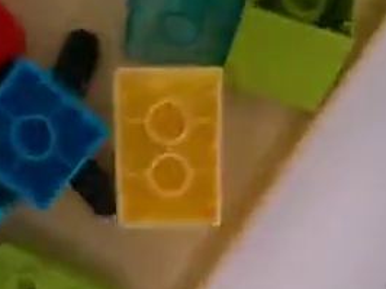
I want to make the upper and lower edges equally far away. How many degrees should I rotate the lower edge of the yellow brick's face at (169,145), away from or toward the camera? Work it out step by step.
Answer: Normal (right, down, forward): (-0.01, 0.07, -1.00)
Result: turn it toward the camera by 4 degrees
